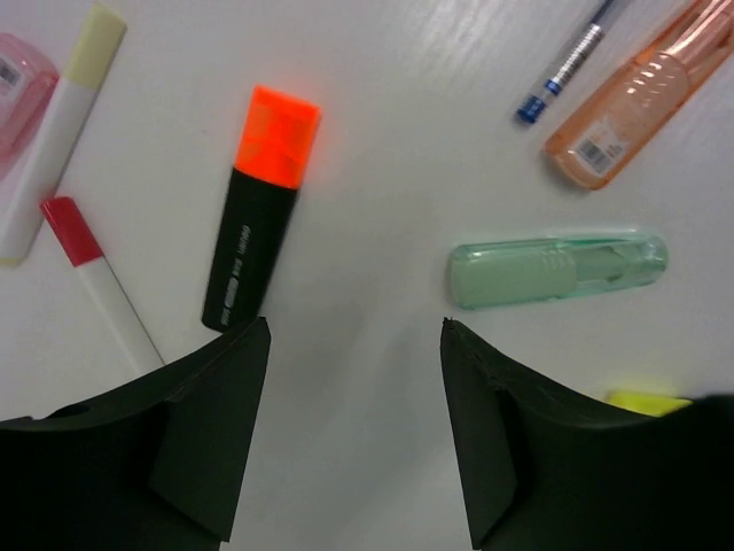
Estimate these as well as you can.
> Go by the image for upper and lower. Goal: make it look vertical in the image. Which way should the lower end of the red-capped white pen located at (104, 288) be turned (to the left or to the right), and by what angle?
Turn it to the left by 29°.
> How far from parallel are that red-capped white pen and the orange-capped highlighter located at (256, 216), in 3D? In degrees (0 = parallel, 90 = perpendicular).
38°.
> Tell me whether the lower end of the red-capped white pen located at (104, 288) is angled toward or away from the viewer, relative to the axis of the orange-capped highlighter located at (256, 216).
Toward the viewer.
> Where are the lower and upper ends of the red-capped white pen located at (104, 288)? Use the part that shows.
(150, 371) and (55, 197)
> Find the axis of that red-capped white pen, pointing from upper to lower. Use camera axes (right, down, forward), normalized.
[0.31, 0.90, 0.31]
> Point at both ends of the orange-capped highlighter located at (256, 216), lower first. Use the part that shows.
(223, 331) and (291, 97)
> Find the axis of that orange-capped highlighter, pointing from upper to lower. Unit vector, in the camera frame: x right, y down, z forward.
[-0.34, 0.88, 0.32]
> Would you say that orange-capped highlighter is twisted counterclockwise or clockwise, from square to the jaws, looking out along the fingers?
Clockwise.
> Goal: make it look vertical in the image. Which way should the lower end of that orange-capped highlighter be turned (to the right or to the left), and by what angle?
Turn it to the right by 16°.
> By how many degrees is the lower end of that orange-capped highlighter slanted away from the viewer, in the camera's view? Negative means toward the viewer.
17
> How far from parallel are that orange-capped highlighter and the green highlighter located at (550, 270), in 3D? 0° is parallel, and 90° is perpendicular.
61°.
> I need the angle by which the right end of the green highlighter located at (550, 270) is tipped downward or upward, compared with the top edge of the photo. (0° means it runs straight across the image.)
Upward by 7°.
